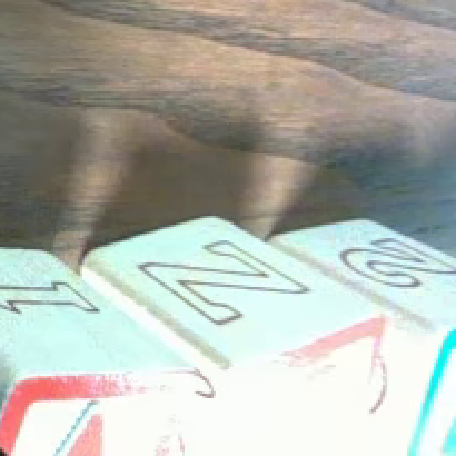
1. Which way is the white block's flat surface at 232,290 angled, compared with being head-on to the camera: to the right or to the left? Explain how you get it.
Normal (right, down, forward): x=0.24, y=-0.88, z=-0.40
Result: Right
